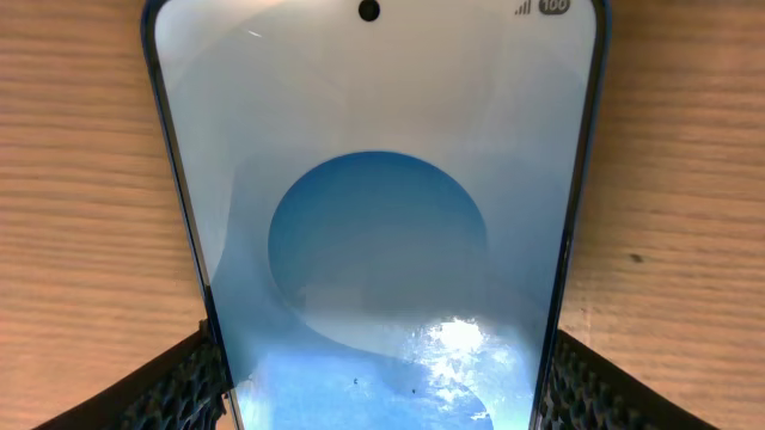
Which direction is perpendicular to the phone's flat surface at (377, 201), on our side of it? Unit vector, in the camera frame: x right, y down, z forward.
[-0.05, 0.36, -0.93]
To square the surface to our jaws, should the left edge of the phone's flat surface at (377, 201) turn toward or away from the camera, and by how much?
turn it toward the camera by 2°
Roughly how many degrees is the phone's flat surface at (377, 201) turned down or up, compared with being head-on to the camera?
down by 19°
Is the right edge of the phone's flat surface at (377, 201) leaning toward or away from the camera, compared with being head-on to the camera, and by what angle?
toward by 4°
